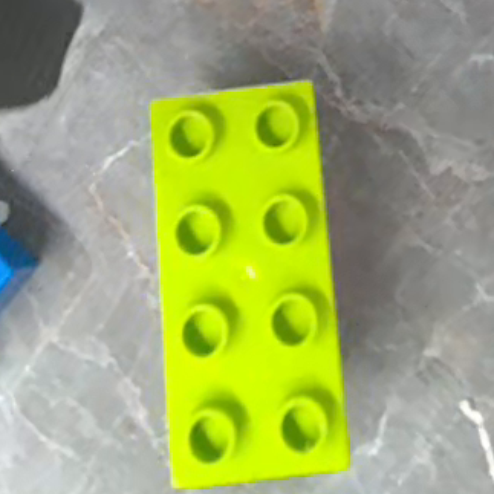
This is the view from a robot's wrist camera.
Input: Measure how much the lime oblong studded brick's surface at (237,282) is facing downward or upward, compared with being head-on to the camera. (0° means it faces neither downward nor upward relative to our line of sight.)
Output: Down by 4 degrees
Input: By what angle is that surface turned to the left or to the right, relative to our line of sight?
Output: Left by 4 degrees
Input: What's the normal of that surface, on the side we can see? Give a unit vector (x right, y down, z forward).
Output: x=-0.07, y=0.04, z=-1.00
